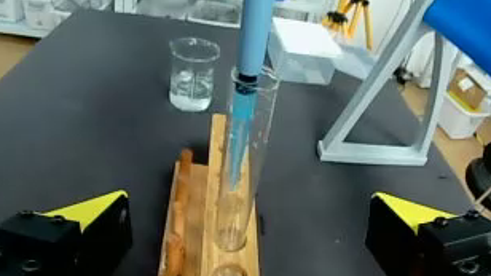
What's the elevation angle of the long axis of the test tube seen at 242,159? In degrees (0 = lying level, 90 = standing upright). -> 87°
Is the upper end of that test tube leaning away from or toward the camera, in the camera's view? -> toward
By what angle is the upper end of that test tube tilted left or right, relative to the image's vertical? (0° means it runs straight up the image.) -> 10° right
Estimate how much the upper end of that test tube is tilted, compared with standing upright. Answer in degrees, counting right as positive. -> -3
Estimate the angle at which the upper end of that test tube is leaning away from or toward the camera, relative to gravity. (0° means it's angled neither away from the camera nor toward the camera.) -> 1° toward
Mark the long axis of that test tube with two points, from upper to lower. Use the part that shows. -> 258,66 and 226,251
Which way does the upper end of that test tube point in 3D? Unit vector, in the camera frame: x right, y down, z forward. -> [0.13, -0.76, -0.64]
